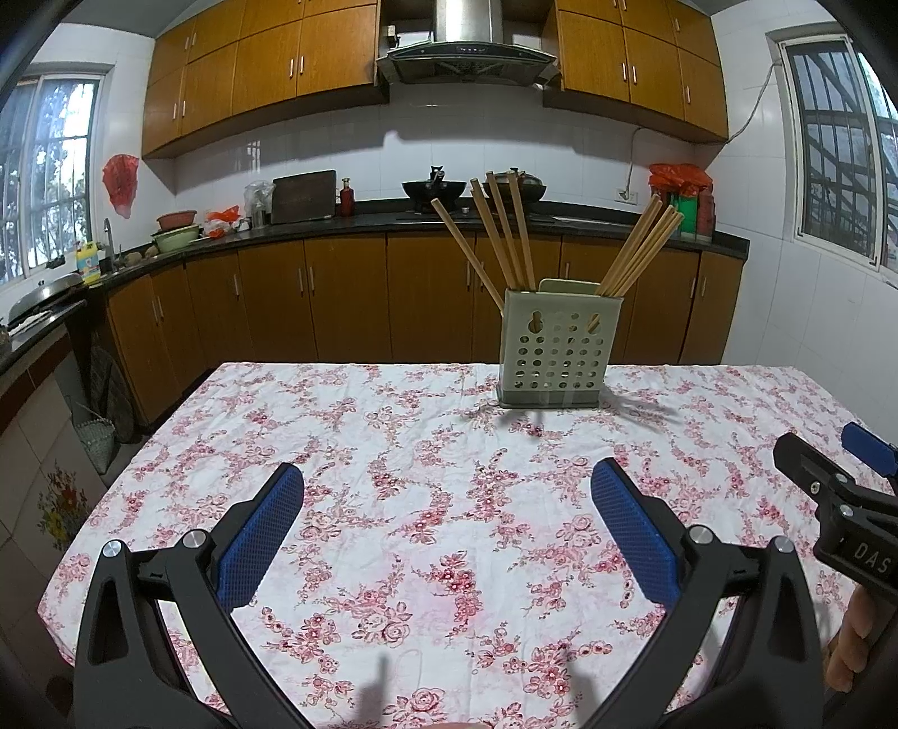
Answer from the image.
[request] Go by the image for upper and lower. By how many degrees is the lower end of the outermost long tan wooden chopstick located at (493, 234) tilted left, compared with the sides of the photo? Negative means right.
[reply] -21
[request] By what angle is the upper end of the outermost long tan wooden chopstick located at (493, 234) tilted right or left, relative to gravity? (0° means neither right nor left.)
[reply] 22° left
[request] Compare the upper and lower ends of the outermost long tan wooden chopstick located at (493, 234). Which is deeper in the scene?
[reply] lower
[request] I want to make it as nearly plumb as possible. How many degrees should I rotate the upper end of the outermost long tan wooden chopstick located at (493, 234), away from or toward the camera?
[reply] turn it 17° away from the camera
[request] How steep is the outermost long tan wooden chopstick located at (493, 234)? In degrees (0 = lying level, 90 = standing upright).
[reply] 63°
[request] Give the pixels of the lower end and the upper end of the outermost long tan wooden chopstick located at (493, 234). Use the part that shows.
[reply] (513, 290) and (471, 179)
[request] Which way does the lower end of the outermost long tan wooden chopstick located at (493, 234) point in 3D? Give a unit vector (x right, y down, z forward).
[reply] [0.38, 0.69, 0.62]
